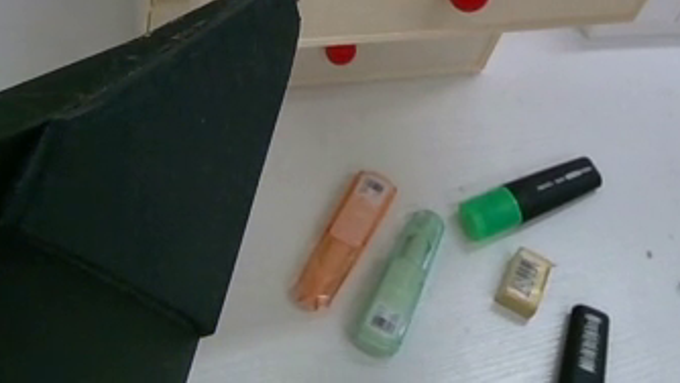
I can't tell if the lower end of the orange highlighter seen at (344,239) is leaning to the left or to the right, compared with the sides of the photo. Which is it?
left
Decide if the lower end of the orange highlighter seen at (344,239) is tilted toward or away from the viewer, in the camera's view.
toward
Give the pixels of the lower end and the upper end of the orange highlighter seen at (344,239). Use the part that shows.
(304,309) and (381,174)
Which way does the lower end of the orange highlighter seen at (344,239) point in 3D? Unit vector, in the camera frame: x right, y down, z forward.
[-0.45, 0.75, -0.48]
